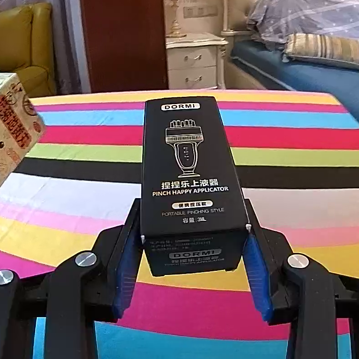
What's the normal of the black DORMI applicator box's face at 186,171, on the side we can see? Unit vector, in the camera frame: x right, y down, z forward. (-0.05, -0.60, -0.80)
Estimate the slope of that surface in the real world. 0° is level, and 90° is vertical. 16 deg
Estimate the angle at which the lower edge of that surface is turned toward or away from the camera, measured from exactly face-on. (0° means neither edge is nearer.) 39 deg toward
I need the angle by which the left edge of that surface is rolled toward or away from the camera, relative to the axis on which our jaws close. 1 deg away
